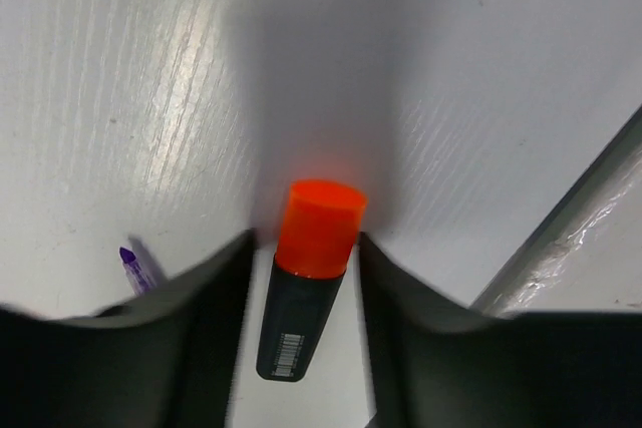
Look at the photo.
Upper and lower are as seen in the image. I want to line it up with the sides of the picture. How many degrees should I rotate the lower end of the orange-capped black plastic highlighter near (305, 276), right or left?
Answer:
turn it right by 14 deg
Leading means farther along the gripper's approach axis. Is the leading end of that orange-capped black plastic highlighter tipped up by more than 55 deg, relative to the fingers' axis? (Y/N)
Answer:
Y
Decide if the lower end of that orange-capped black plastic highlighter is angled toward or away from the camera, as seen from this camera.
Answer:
away from the camera
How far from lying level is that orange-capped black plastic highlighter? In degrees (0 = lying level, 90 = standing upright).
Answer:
1 deg
